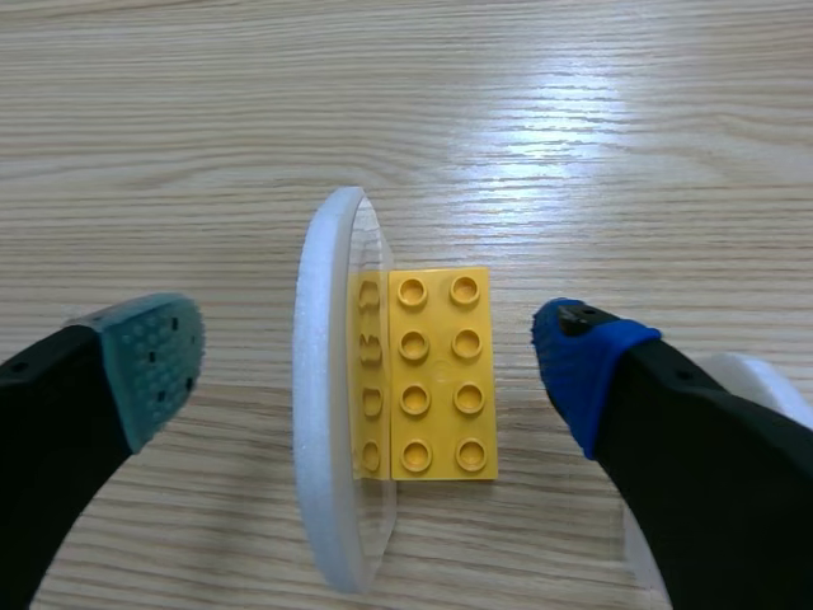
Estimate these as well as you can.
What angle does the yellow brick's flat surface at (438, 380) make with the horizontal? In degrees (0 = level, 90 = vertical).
5°.
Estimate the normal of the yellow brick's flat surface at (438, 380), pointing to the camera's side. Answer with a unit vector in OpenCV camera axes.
[-0.06, -0.15, -0.99]
